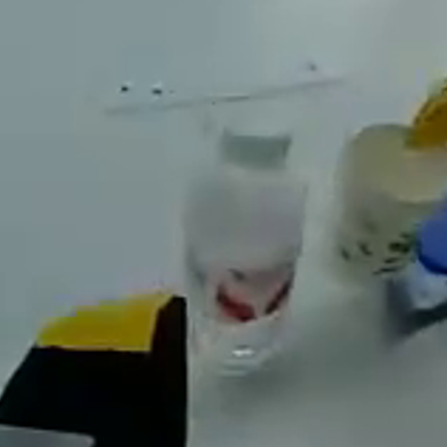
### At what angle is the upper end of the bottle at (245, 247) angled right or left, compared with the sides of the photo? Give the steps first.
Ends: upper (258, 124); lower (236, 370)
Result: 5 degrees right

